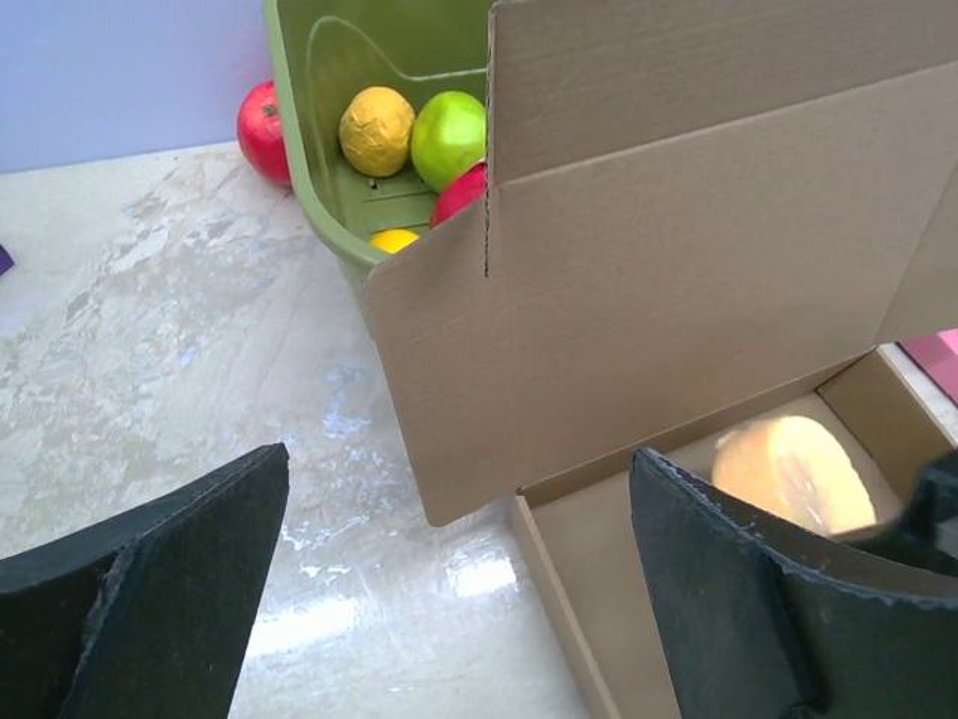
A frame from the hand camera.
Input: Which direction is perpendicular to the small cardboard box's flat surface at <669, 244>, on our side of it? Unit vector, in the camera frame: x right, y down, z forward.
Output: [0.38, 0.62, -0.69]
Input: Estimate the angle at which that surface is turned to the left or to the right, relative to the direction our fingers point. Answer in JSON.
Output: {"direction": "right", "degrees": 23}
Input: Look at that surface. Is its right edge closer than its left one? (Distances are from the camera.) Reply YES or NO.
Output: NO
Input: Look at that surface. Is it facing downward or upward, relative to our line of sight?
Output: Down
